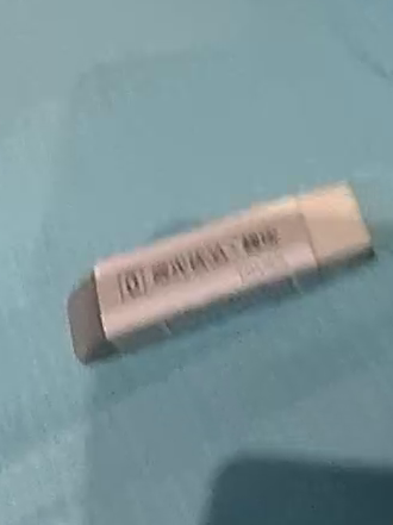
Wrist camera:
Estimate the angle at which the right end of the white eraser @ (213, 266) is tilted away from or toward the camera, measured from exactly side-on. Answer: Toward by 7 degrees.
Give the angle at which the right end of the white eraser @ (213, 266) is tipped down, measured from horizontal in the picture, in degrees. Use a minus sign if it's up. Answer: -20
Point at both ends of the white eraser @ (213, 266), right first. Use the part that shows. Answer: (363, 212) and (66, 323)
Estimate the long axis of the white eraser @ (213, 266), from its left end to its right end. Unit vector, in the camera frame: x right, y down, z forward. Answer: x=0.93, y=-0.33, z=-0.14
